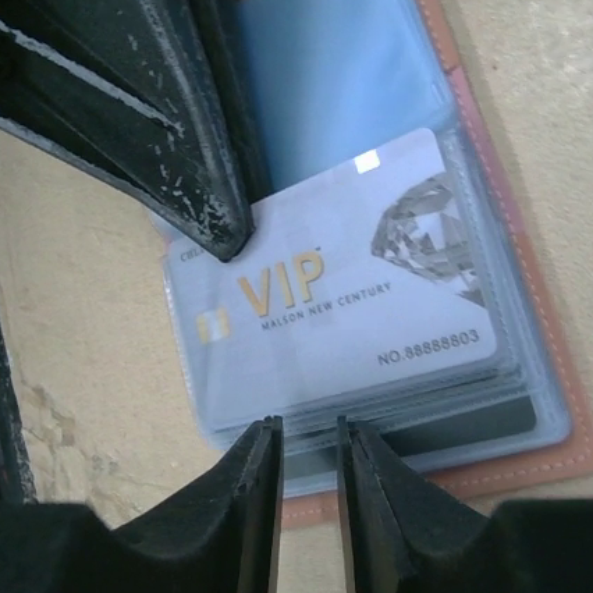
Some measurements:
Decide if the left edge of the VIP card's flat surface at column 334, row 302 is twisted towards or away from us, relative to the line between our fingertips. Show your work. Normal (right, down, forward): x=-0.49, y=0.00, z=-0.87
Line between the fingertips: x=1.00, y=0.00, z=-0.03
Result: Away from us
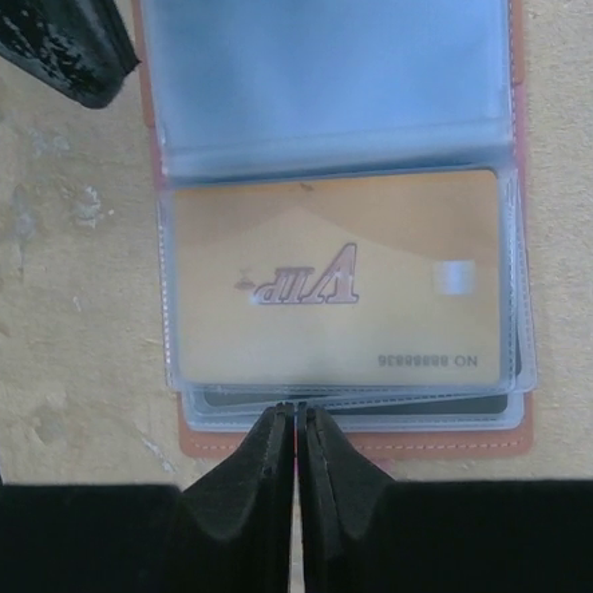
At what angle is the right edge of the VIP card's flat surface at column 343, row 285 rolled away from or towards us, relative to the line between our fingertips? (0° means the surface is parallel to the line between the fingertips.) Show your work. Normal (right, down, forward): x=-0.21, y=0.11, z=-0.97
Line between the fingertips: x=1.00, y=0.00, z=-0.01
Result: 11 deg towards us
